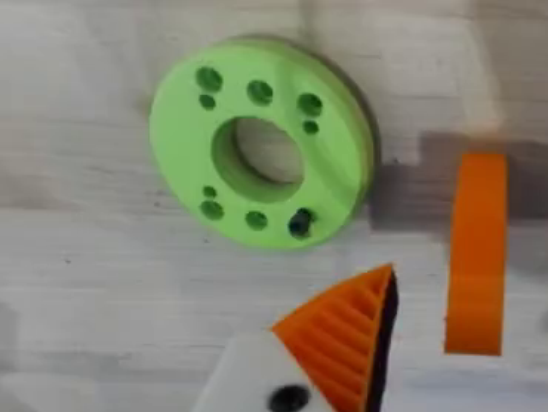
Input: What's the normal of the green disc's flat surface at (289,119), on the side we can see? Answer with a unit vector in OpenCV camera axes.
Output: x=-0.35, y=0.45, z=-0.82
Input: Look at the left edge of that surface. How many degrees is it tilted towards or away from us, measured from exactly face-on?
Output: 21° away from us
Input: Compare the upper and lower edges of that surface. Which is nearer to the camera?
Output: the upper edge
